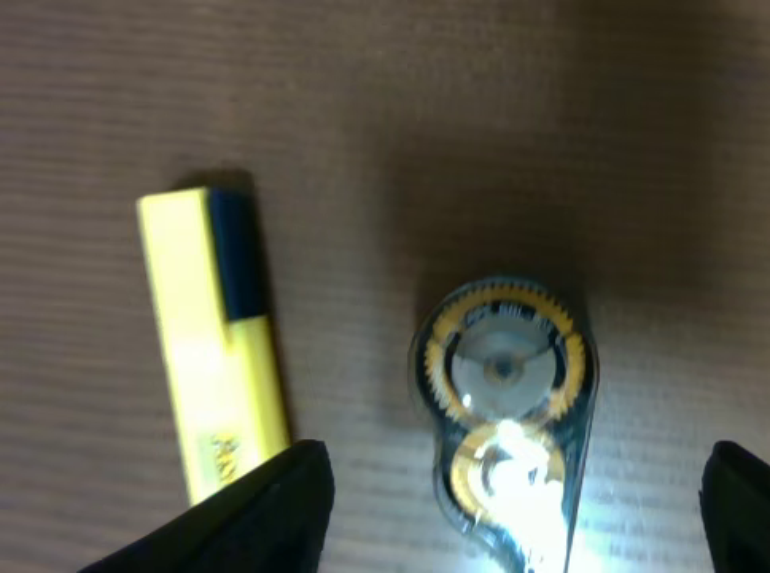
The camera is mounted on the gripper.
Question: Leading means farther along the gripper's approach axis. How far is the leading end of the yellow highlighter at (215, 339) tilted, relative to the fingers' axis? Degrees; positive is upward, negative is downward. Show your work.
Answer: Ends: upper (197, 188); lower (234, 492)
Axis, lower to upper (right, down, forward): x=-0.09, y=-0.99, z=-0.07
Fingers: x=0.22, y=-0.44, z=0.87
Result: 69

